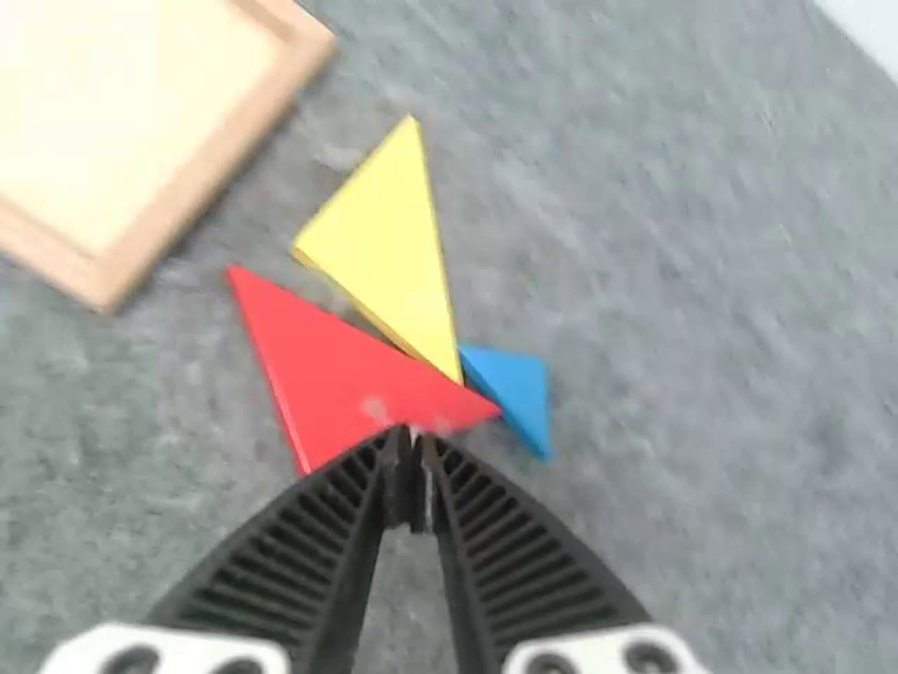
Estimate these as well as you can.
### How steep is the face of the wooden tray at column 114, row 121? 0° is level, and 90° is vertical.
1°

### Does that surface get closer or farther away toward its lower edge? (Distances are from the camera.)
closer

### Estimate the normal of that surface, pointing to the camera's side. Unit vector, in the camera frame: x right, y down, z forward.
x=0.39, y=-0.27, z=-0.88

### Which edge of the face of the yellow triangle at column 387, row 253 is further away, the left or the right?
the right edge

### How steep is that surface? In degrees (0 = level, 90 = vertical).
1°

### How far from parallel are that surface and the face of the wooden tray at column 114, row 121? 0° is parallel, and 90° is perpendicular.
0°

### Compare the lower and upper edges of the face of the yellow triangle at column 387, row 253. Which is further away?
the upper edge

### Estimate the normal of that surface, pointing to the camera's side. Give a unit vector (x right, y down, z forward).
x=0.39, y=-0.27, z=-0.88

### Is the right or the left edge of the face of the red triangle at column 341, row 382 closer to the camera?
the left edge

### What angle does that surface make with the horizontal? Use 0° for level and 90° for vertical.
0°

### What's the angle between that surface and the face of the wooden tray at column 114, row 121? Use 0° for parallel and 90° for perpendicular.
1°

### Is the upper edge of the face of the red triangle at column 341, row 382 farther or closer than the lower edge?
farther

